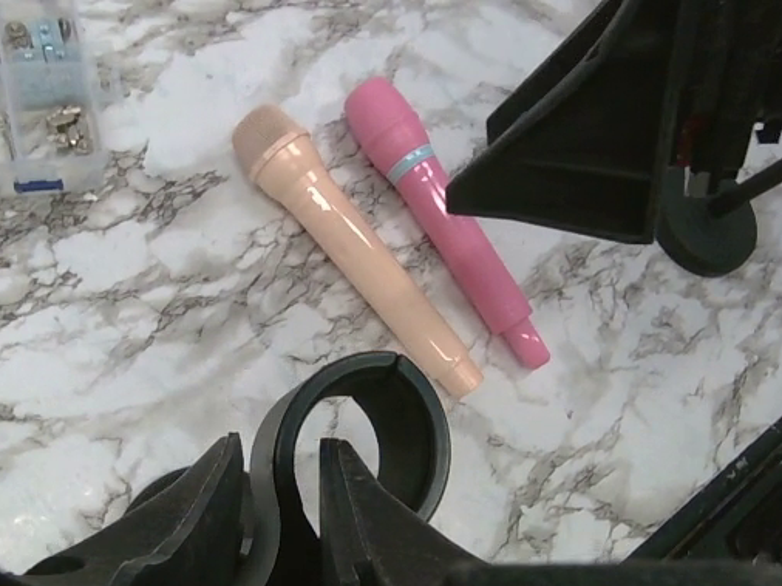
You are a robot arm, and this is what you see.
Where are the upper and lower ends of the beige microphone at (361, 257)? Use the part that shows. (248, 114) and (469, 392)
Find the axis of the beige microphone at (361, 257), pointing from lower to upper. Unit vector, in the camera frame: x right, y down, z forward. (-0.62, -0.78, -0.05)
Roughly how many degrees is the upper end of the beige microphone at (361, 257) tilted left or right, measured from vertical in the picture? Left by 38°.
